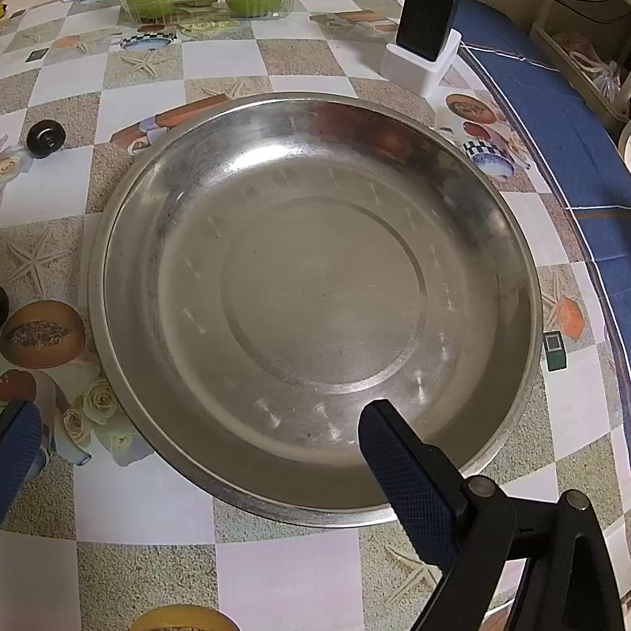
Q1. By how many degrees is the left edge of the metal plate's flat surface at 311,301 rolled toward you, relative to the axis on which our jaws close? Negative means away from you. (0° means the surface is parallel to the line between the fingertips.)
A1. -5

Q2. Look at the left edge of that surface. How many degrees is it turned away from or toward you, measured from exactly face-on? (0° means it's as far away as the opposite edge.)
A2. 12 degrees toward me

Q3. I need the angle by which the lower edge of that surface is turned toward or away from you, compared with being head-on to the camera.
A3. 22 degrees toward me

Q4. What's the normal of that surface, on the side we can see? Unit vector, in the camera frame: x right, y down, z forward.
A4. (0.20, -0.34, -0.92)

